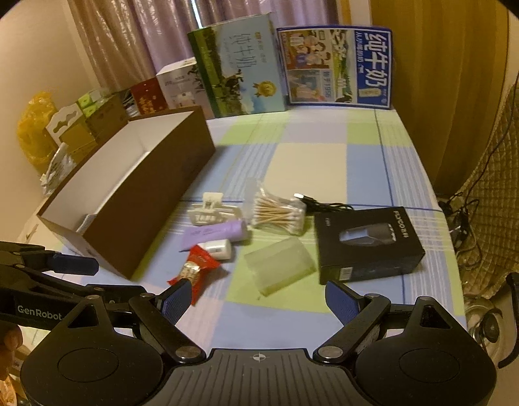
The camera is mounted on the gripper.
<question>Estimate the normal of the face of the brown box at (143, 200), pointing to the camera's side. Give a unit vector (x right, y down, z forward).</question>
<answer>x=0.93, y=0.12, z=-0.35</answer>
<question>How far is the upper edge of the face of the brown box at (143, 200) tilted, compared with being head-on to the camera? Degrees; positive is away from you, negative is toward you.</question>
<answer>-7</answer>
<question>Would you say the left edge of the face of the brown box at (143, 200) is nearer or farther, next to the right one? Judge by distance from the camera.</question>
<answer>Nearer.</answer>
